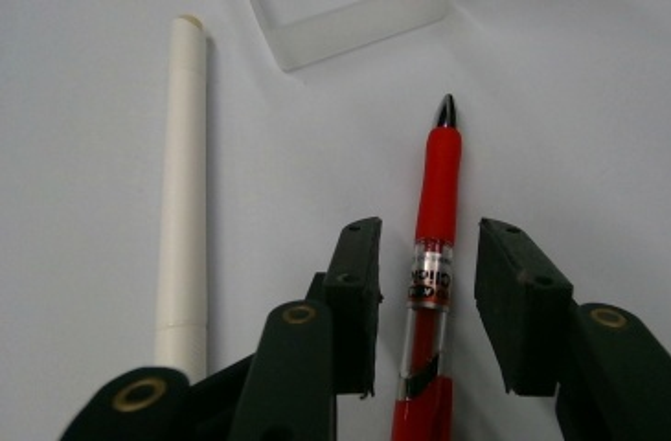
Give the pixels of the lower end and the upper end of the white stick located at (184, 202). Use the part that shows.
(180, 383) and (191, 16)
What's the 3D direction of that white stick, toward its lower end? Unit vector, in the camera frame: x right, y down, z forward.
[0.11, 0.92, -0.38]
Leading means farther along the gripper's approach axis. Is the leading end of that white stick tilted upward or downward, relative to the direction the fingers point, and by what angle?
51 degrees upward
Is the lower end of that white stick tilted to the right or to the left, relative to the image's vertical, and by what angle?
2 degrees to the left
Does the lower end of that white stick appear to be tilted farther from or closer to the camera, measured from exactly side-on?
closer to the camera
